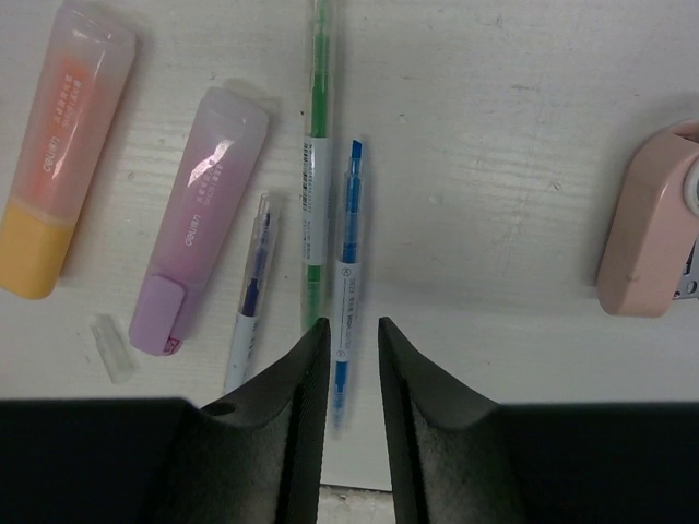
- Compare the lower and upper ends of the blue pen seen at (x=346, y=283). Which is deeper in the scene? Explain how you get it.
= Ends: upper (x=354, y=141); lower (x=338, y=428)
Axis, lower to upper (right, down, forward): (0.05, -0.89, -0.46)
Result: the lower end
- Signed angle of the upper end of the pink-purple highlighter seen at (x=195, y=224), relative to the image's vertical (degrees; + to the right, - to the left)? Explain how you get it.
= Ends: upper (x=236, y=94); lower (x=154, y=354)
Result: 17
